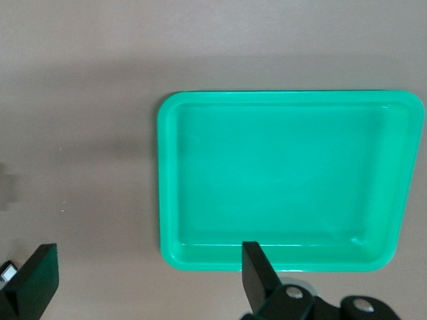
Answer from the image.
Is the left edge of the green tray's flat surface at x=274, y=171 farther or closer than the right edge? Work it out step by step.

Normal (right, down, forward): [0.10, 0.35, -0.93]
Result: Closer.

